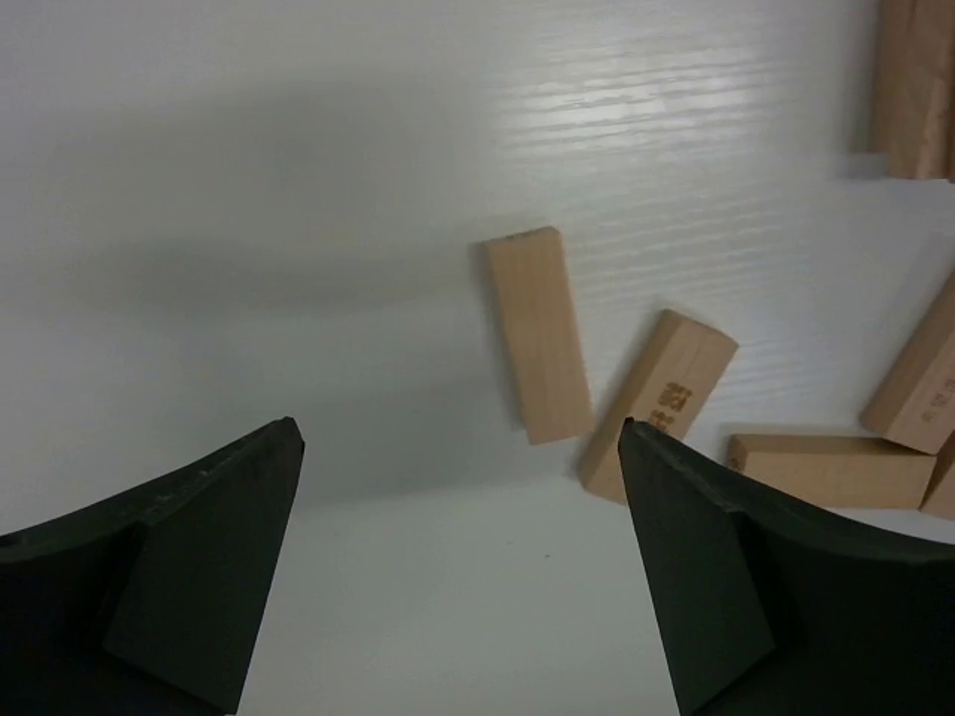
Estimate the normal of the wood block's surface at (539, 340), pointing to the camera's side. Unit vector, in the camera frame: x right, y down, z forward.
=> [0.01, 0.32, -0.95]
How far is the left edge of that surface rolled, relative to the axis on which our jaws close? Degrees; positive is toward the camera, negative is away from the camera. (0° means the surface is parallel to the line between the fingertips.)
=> 1
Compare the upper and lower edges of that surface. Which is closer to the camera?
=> upper
